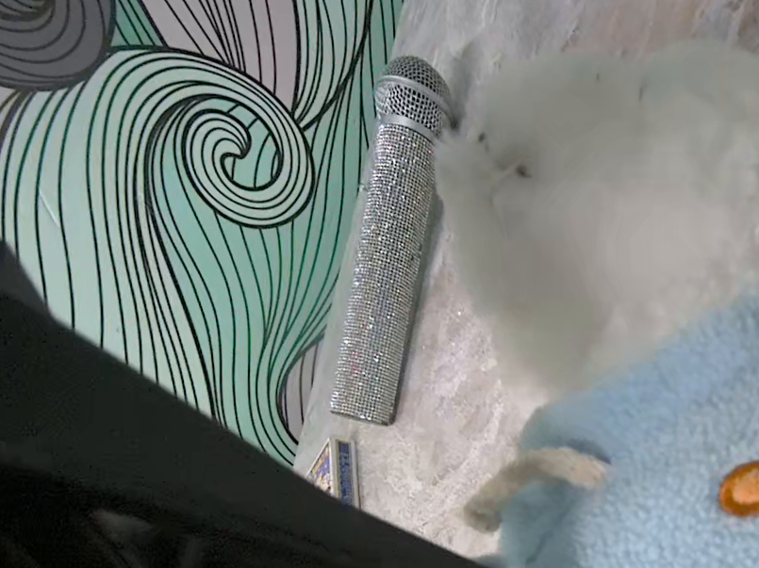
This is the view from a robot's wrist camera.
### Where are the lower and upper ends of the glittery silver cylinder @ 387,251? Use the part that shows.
359,419 and 420,59

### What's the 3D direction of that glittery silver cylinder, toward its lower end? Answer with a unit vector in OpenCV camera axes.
[-0.24, 0.95, -0.21]

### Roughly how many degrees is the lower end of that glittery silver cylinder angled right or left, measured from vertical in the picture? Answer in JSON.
{"direction": "left", "degrees": 10}

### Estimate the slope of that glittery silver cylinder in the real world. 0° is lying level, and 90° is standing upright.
3 degrees

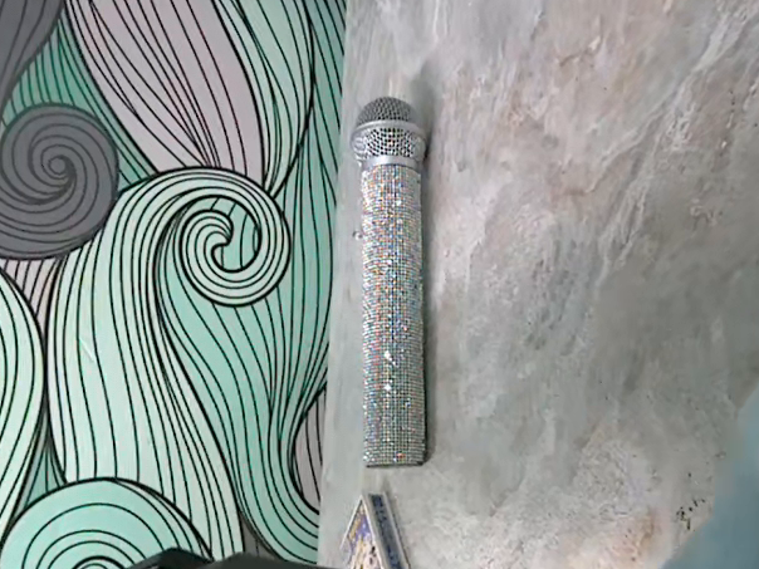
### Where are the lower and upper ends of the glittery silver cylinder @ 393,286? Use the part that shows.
397,465 and 389,98

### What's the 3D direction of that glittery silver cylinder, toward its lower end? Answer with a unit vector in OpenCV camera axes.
[0.02, 0.97, -0.24]

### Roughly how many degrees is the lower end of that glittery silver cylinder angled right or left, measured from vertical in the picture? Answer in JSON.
{"direction": "right", "degrees": 1}

